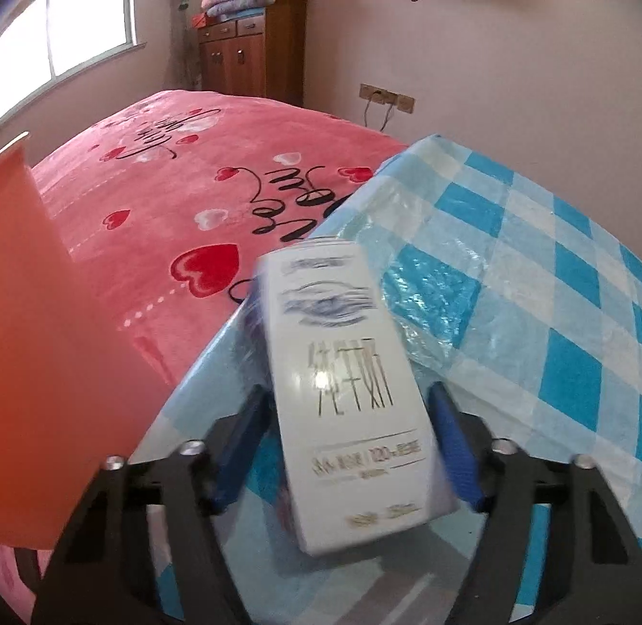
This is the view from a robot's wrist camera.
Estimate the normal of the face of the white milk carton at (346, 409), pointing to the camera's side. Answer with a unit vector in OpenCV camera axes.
(0.05, -0.55, -0.83)
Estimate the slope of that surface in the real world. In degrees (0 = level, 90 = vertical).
2 deg
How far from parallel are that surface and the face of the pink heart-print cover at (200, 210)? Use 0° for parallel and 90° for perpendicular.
4 deg
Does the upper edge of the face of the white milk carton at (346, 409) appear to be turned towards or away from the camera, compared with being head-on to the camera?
away from the camera
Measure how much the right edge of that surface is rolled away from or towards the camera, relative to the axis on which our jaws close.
6 deg away from the camera
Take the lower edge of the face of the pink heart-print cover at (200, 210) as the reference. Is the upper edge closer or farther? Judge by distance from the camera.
farther
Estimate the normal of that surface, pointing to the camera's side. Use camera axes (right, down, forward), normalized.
(-0.02, -0.52, -0.85)
